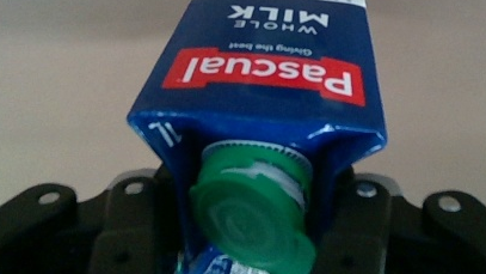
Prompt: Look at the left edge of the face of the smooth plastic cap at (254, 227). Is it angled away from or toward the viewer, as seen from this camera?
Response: away

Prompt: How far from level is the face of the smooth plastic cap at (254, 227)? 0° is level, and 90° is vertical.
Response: 17°

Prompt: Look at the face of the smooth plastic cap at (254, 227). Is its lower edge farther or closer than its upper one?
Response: farther

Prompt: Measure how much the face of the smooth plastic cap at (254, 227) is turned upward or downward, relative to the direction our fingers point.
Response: 19° down

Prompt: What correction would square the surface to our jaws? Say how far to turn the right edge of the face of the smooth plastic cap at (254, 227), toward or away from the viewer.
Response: turn it 14° away from the viewer

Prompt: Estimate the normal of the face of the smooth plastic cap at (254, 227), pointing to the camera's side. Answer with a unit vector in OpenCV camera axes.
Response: x=-0.32, y=0.64, z=-0.70

